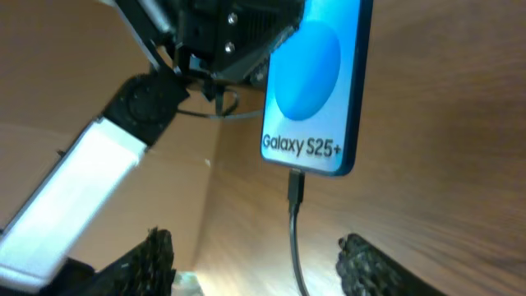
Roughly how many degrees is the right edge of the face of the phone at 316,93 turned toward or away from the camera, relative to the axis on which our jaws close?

toward the camera by 54°

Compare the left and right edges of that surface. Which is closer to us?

the right edge

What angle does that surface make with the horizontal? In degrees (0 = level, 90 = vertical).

11°

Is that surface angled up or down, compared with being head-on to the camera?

up

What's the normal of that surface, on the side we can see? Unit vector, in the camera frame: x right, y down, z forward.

(-0.81, -0.07, -0.59)

